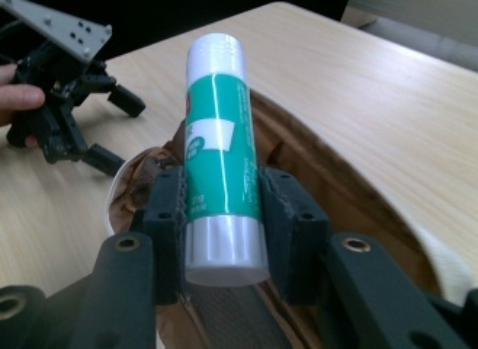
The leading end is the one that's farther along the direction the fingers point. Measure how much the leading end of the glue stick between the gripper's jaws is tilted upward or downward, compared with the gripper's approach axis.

40° upward

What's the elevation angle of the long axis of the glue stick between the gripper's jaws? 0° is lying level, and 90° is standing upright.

10°

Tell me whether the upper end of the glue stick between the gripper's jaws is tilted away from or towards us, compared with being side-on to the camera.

away from us

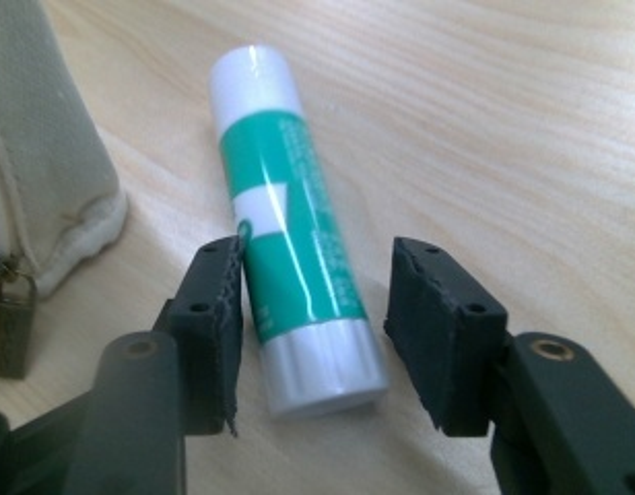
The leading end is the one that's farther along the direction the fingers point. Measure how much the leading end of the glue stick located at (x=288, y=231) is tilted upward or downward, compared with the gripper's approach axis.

45° upward

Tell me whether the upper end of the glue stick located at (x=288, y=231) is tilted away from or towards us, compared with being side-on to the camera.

away from us

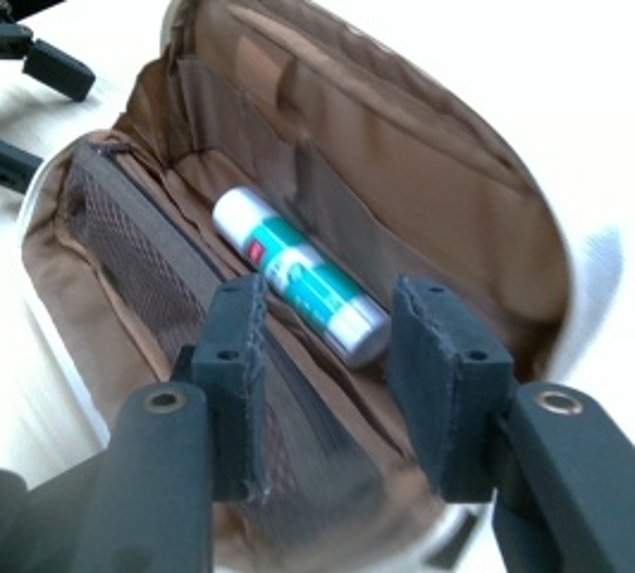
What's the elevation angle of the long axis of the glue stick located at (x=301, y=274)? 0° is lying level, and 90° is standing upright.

3°

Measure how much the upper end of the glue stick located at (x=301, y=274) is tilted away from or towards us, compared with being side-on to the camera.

37° away from us

